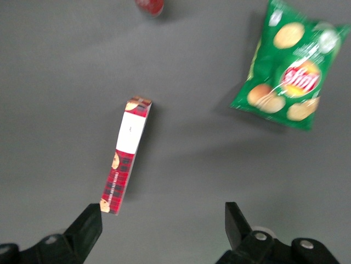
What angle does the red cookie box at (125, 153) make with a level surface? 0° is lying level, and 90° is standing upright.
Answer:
7°.
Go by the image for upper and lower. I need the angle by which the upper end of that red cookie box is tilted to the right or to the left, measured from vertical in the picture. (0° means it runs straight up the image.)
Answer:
Right by 16°.
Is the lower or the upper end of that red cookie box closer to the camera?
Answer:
Upper.
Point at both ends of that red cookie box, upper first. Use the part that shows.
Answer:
(141, 97) and (108, 213)
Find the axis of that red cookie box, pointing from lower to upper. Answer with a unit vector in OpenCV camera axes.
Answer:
(0.30, -0.95, -0.12)
